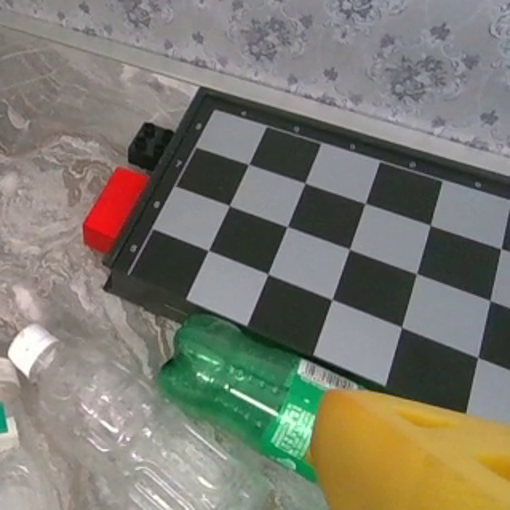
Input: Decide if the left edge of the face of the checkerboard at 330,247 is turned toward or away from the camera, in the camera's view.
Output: Toward
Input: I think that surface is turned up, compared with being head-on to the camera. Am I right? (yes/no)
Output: Yes
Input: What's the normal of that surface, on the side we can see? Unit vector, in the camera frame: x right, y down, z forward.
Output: [0.17, -0.49, -0.86]
